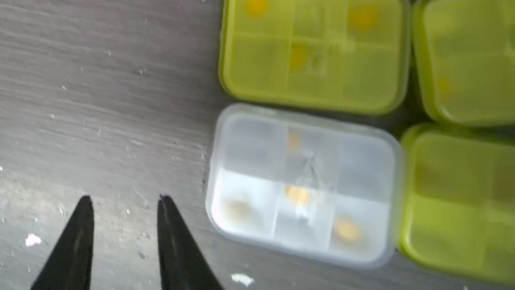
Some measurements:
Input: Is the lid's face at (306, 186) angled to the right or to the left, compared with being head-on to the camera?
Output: to the right
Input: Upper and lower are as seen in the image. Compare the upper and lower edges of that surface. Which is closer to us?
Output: the upper edge
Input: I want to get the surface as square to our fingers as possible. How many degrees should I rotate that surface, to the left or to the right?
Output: turn it 14 degrees to the right
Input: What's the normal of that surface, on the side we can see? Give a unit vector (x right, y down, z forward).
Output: (0.21, 0.20, -0.96)
